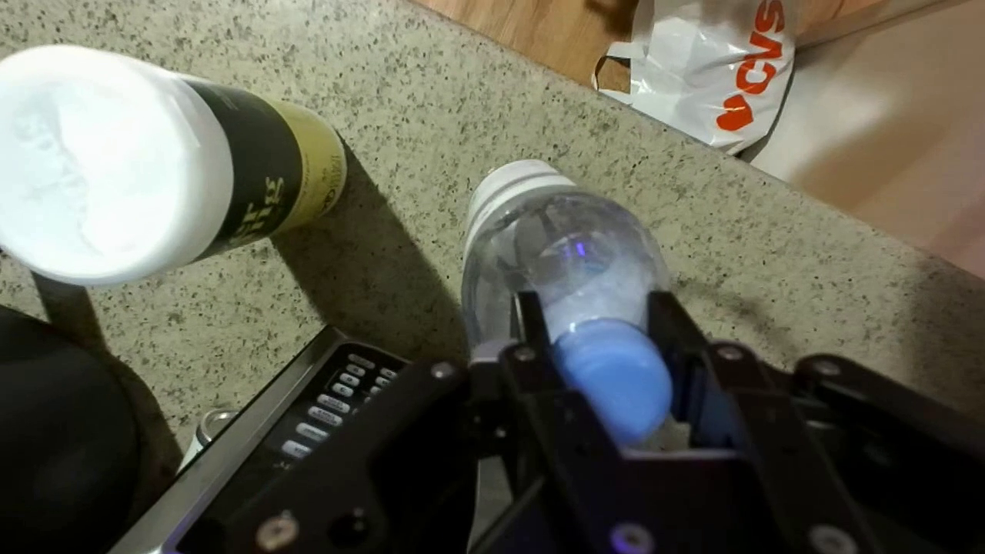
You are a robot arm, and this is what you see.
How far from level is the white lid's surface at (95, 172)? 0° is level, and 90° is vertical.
3°
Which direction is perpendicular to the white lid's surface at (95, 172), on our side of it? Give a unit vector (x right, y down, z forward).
x=0.02, y=0.13, z=-0.99
